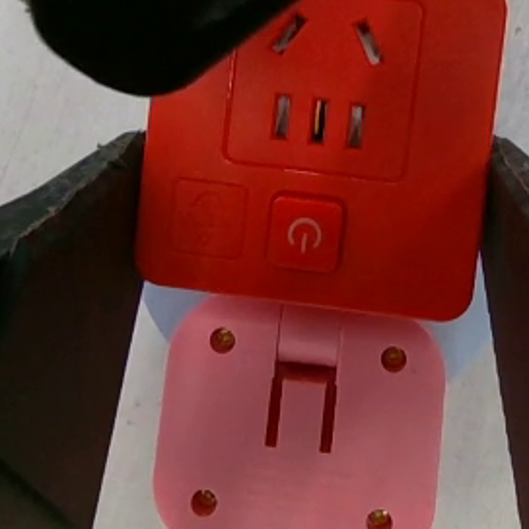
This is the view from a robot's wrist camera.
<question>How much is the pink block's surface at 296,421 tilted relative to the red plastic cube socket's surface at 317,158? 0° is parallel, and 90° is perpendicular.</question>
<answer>7 deg</answer>
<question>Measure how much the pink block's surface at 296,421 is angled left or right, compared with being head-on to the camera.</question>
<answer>left by 4 deg</answer>
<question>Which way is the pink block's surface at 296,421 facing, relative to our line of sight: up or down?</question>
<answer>down</answer>
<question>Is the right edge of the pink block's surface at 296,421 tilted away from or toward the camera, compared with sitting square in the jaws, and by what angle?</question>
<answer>0 deg</answer>
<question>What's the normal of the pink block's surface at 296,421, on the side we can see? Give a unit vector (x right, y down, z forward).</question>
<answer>(-0.11, 0.10, -0.99)</answer>
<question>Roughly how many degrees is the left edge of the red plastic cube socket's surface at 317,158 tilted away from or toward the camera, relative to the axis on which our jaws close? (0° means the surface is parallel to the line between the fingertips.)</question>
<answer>away by 1 deg</answer>
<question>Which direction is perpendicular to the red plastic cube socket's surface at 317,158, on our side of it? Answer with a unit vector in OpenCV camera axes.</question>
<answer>(-0.13, 0.22, -0.97)</answer>
